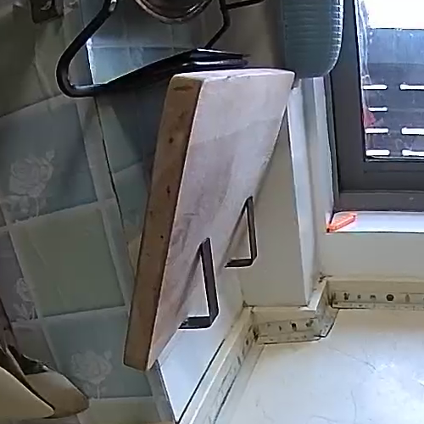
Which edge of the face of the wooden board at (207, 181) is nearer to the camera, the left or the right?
The left edge.
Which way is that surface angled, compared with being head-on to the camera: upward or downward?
Downward.
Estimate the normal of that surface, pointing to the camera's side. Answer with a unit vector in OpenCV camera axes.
[0.93, 0.28, -0.24]
